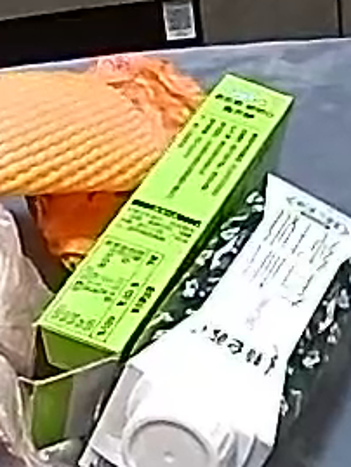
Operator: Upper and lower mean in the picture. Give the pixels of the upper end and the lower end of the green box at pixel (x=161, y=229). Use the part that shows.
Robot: (x=272, y=83) and (x=52, y=376)
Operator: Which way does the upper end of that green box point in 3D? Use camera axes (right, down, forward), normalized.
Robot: (0.44, -0.60, 0.67)
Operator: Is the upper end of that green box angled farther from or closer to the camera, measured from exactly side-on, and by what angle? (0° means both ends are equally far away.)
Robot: 43° farther
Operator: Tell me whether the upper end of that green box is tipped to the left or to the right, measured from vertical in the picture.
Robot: right
